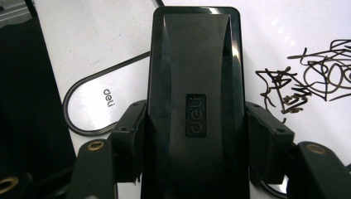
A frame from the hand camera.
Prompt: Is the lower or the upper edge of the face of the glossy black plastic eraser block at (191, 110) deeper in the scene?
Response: upper

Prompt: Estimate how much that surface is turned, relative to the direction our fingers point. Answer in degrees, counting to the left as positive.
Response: 3

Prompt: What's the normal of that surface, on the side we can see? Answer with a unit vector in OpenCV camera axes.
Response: x=-0.04, y=-0.26, z=-0.97

